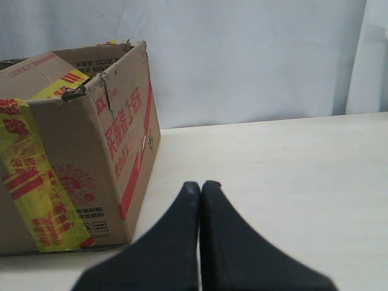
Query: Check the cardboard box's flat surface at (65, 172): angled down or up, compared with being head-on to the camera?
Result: Down
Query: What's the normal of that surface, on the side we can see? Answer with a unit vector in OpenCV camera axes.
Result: (0.14, 0.48, -0.86)
